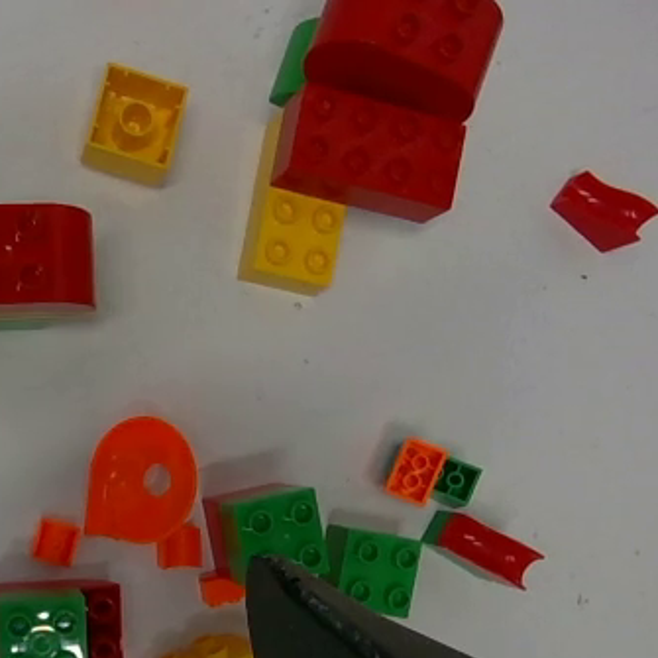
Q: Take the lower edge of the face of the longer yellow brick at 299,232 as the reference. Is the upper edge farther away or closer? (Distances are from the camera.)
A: farther away
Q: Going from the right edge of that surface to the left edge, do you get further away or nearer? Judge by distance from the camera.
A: nearer
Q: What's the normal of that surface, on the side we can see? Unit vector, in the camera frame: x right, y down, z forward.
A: [0.41, -0.10, -0.91]
